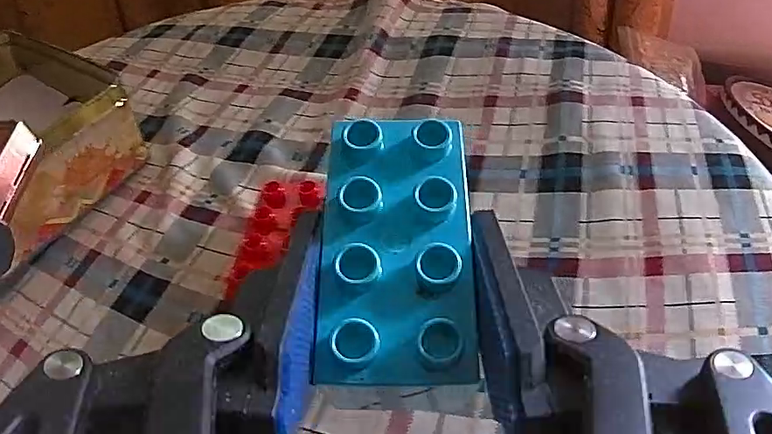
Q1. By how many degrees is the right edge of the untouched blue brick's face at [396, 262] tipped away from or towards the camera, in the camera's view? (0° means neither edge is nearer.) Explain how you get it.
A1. Normal (right, down, forward): x=-0.05, y=-0.46, z=-0.89
Result: Towards by 2 deg

